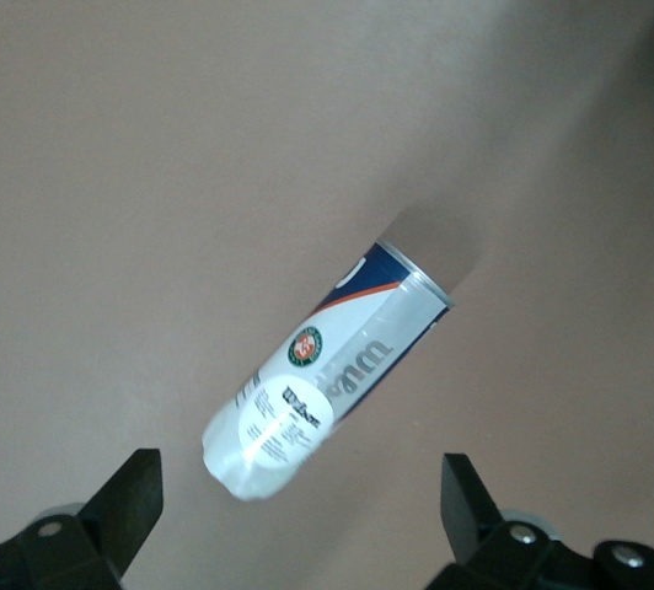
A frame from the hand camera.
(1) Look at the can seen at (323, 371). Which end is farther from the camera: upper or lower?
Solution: Lower
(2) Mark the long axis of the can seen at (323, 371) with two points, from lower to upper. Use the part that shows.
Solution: (219, 482) and (420, 267)
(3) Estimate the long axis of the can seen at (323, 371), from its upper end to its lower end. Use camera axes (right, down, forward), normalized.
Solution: x=-0.67, y=0.73, z=0.08
